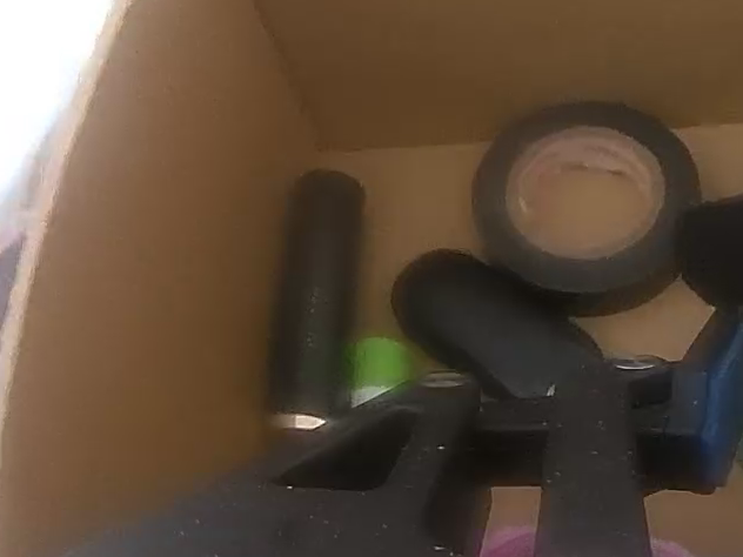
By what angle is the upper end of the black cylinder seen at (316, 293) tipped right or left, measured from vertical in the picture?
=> 5° right
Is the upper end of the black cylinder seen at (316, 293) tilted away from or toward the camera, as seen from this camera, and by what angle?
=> 28° away
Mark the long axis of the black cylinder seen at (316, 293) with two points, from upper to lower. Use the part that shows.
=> (329, 169) and (309, 418)
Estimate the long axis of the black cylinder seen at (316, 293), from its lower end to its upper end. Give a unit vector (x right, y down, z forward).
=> x=0.07, y=-0.87, z=0.49
